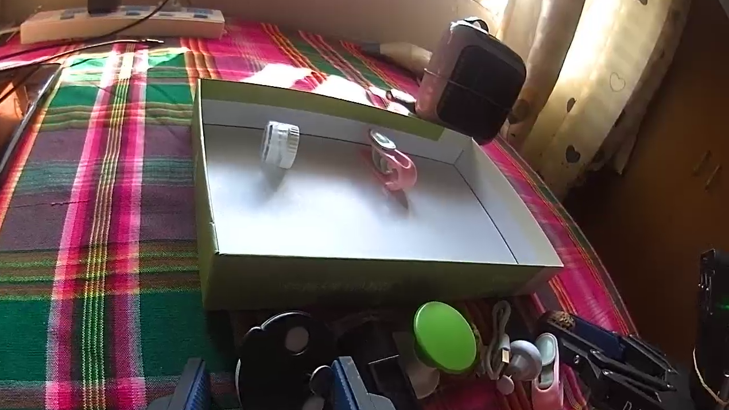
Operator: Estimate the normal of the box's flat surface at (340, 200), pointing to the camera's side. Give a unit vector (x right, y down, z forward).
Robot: (0.44, -0.70, -0.57)
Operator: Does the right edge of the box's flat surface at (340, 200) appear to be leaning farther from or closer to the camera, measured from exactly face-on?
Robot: farther
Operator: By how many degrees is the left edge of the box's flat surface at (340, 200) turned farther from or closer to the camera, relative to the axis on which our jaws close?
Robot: 14 degrees closer
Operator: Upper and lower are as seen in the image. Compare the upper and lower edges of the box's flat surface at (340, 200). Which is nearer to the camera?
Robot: lower
